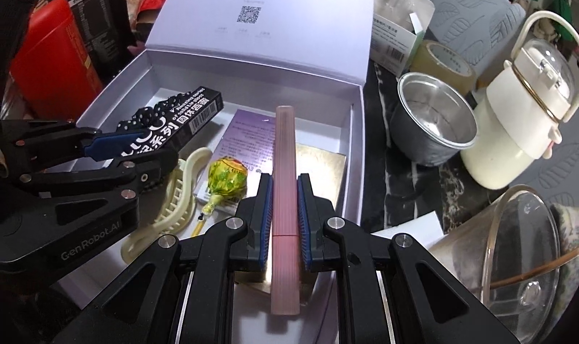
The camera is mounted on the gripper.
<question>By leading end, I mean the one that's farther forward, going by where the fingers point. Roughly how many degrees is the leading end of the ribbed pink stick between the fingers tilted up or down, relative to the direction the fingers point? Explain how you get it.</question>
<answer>Ends: upper column 285, row 105; lower column 285, row 315
Axis, lower to upper (right, down, forward): [-0.01, -0.83, 0.55]
Fingers: [-0.02, -0.47, 0.88]
Result: Up by 29°.</answer>
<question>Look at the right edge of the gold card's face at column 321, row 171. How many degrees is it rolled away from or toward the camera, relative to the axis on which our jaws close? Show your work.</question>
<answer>Normal (right, down, forward): [0.06, -0.47, -0.88]
Line between the fingertips: [1.00, 0.00, 0.03]
Result: Away from the camera by 2°.</answer>
